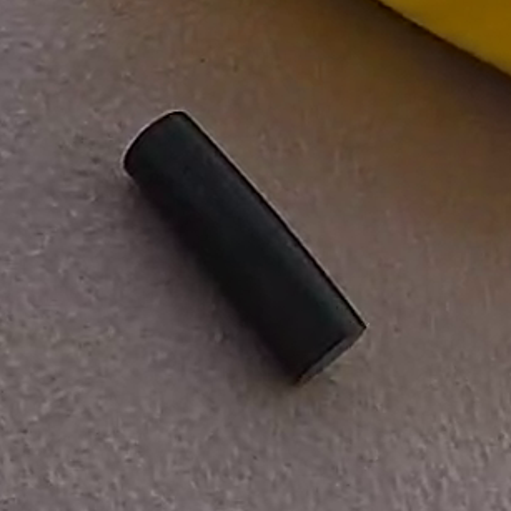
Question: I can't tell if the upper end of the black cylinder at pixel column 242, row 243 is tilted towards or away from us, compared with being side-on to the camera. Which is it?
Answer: Away.

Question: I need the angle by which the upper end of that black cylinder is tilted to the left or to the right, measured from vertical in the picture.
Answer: Left by 39 degrees.

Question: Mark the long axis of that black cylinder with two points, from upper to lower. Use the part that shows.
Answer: column 144, row 129 and column 333, row 363

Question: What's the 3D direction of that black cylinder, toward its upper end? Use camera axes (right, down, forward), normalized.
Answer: [-0.62, -0.75, 0.23]

